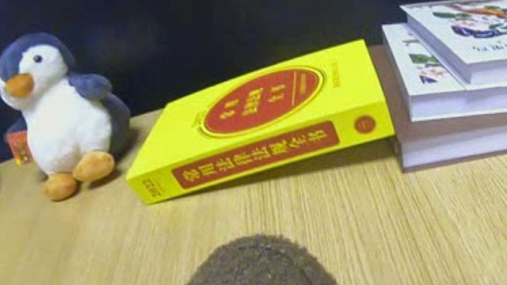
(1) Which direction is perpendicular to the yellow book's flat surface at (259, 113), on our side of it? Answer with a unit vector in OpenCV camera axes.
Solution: [-0.41, -0.78, -0.48]
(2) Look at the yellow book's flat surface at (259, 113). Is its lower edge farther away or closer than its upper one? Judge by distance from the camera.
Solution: closer
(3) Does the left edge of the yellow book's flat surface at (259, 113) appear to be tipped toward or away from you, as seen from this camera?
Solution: away
